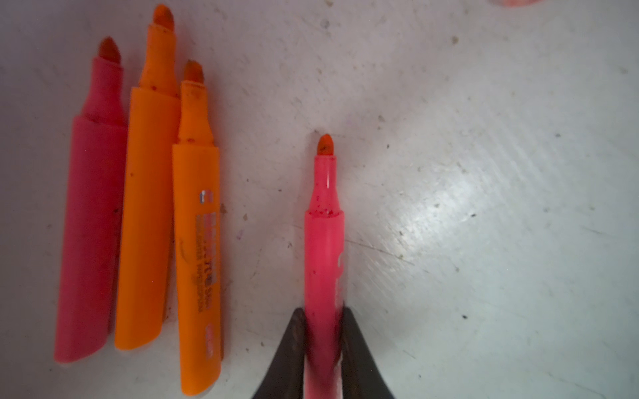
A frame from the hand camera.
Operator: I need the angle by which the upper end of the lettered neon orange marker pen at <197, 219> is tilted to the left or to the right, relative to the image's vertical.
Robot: 1° left
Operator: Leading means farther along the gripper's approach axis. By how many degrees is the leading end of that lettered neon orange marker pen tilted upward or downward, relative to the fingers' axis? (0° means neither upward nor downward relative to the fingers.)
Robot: 72° up
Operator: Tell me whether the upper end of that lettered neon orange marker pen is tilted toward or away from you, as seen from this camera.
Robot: toward
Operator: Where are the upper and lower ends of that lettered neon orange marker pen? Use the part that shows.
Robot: <194, 61> and <200, 393>
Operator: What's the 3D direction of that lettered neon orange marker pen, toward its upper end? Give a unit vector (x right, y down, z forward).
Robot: [0.06, -0.98, -0.16]
